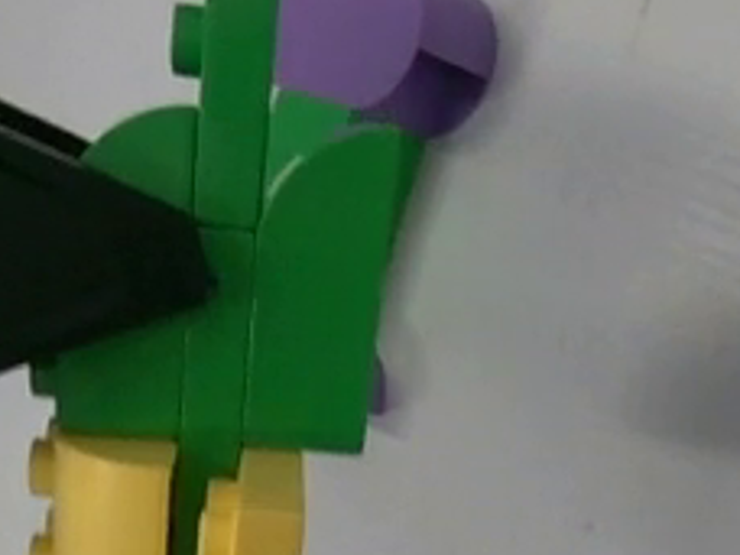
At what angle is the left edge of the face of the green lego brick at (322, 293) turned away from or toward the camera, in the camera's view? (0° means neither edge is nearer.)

toward the camera by 4 degrees

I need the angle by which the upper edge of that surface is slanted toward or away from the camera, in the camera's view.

toward the camera by 3 degrees

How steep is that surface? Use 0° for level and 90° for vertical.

51 degrees

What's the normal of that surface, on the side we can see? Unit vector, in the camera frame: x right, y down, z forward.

(0.10, 0.05, -0.99)

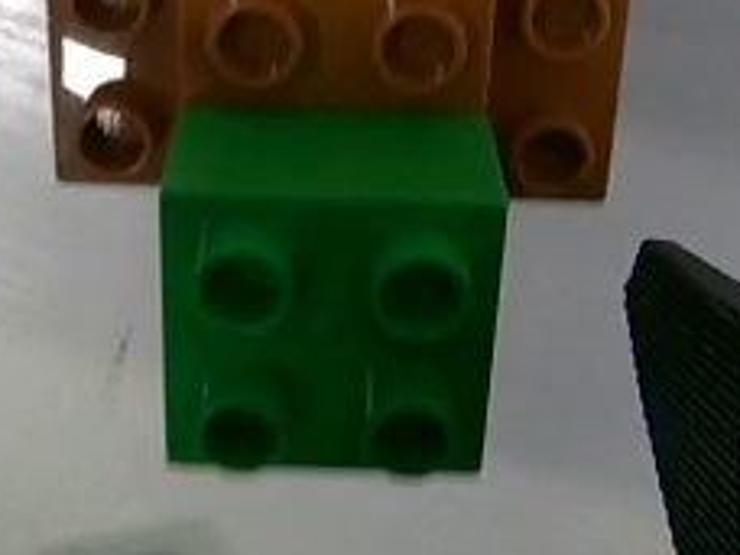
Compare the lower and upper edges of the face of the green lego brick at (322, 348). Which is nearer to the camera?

the upper edge

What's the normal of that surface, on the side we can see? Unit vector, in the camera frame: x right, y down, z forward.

(0.01, 0.49, -0.87)

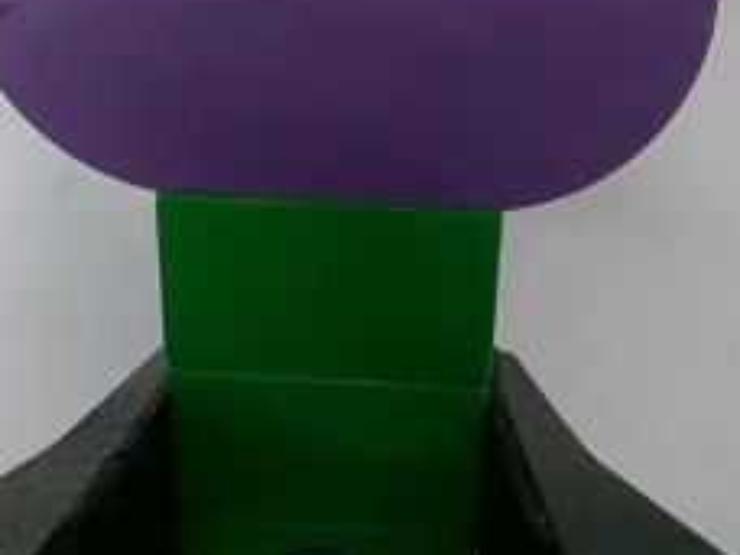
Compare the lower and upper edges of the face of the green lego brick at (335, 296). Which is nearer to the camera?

the upper edge

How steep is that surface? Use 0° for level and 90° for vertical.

24 degrees

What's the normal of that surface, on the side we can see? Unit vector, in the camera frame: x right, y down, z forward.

(-0.06, 0.55, -0.84)

